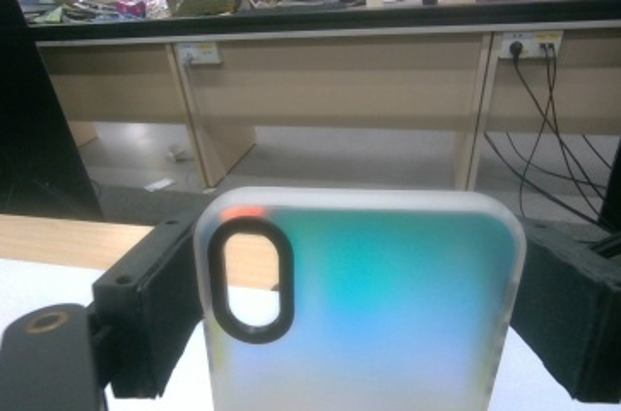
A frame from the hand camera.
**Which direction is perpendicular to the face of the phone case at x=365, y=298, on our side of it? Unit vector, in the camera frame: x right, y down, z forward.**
(-0.02, 0.33, -0.94)

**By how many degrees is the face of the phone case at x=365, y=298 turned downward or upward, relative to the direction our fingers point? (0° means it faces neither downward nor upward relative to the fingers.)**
2° downward

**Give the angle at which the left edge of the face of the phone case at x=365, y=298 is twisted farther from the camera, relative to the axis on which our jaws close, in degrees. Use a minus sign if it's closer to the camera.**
1

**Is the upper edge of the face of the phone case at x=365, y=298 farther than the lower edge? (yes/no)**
No

